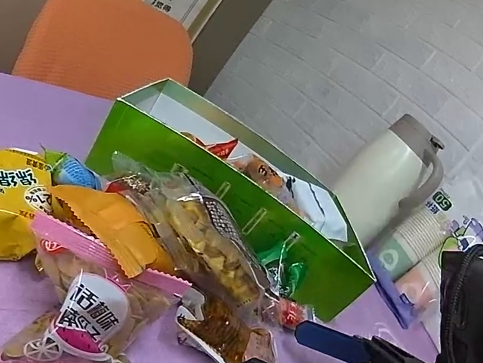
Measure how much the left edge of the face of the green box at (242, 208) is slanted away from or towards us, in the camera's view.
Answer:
away from us by 3°
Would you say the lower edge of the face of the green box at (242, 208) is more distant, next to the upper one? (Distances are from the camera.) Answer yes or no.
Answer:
yes
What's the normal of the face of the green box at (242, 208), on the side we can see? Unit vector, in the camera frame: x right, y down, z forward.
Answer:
[-0.04, 0.37, -0.93]
